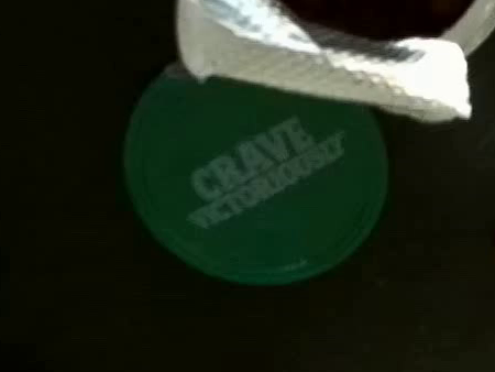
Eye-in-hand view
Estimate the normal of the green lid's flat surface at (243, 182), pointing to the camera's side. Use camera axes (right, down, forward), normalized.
x=-0.05, y=0.35, z=-0.94
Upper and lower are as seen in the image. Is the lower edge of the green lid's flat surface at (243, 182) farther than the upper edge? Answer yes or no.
Yes.
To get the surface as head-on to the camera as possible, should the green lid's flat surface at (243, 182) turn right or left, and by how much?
Turn it 3 degrees right.
